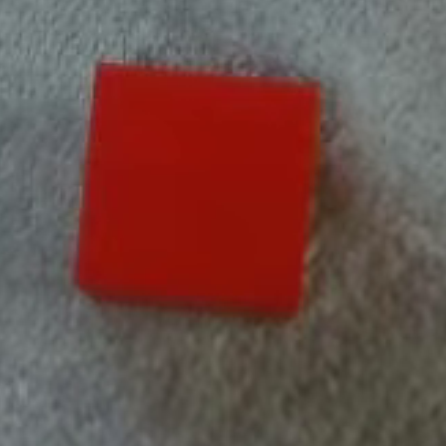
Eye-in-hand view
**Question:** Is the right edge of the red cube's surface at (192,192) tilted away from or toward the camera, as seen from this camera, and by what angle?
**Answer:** away by 4°

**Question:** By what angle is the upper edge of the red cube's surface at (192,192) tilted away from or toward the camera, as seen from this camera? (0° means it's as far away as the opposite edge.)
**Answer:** away by 9°

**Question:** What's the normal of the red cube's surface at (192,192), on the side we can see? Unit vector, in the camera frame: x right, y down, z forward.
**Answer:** (0.09, -0.14, -0.99)

